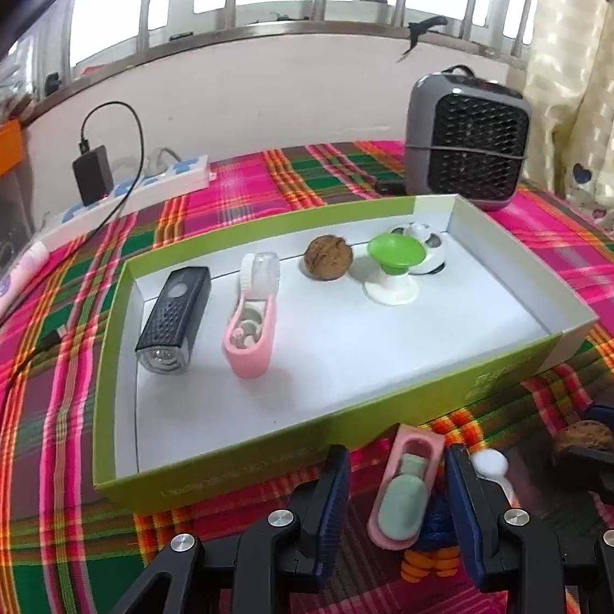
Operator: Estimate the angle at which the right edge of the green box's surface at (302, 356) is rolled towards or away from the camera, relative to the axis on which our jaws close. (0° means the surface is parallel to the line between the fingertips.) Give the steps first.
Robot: Normal (right, down, forward): [-0.07, -0.74, -0.67]
Line between the fingertips: [0.97, -0.02, -0.25]
Result: 6° away from the camera.
